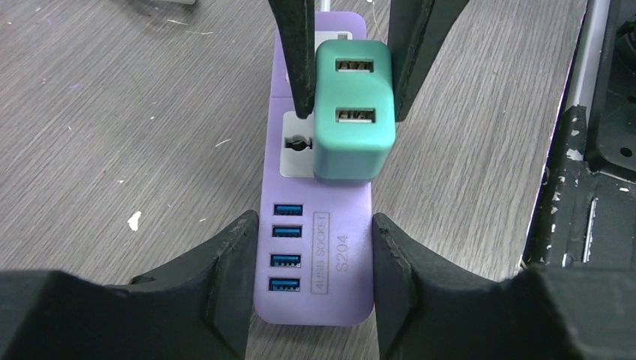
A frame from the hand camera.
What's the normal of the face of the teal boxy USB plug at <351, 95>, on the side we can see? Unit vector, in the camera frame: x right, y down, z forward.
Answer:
[0.01, -0.24, -0.97]
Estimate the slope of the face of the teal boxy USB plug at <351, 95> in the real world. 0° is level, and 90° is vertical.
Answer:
11 degrees
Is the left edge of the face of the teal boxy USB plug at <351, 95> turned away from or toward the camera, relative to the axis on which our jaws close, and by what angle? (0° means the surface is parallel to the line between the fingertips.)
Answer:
1 degree toward
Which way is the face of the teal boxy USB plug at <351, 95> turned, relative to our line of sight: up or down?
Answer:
up
